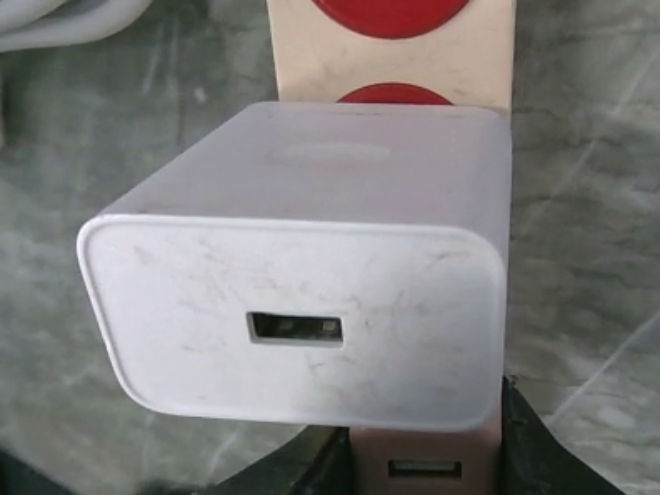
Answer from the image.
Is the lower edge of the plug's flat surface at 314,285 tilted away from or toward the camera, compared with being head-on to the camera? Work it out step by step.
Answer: Normal (right, down, forward): [-0.24, 0.38, -0.89]
Result: Away
